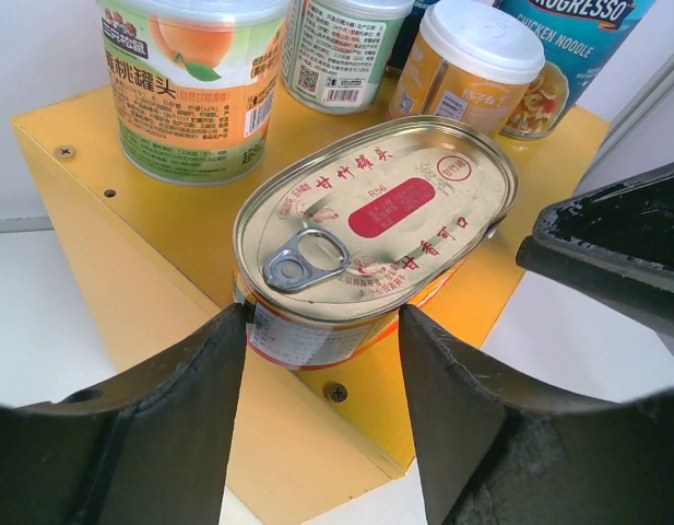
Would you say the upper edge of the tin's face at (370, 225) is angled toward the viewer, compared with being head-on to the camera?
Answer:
no
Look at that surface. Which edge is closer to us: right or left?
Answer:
left
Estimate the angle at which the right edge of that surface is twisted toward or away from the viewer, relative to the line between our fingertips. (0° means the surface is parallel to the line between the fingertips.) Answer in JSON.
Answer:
{"direction": "away", "degrees": 10}
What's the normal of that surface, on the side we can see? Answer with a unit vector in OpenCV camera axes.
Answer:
x=0.19, y=-0.59, z=-0.78
